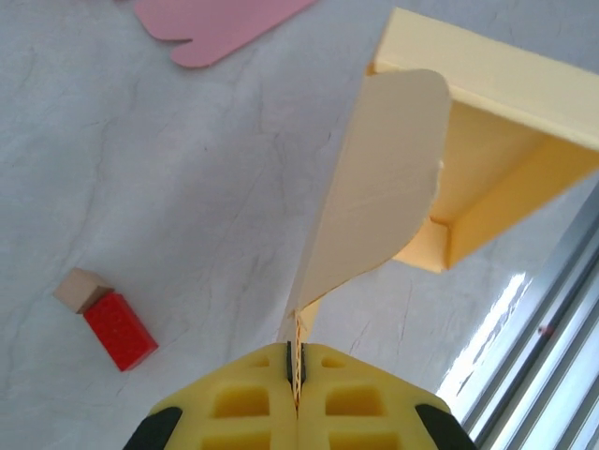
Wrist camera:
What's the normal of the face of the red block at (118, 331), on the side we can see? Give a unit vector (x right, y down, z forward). x=0.05, y=-0.32, z=-0.95
